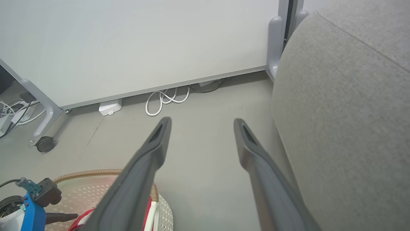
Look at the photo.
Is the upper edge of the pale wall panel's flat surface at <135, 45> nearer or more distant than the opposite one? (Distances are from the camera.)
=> Nearer.
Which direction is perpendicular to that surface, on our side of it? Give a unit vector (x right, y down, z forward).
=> (0.04, 0.73, -0.68)
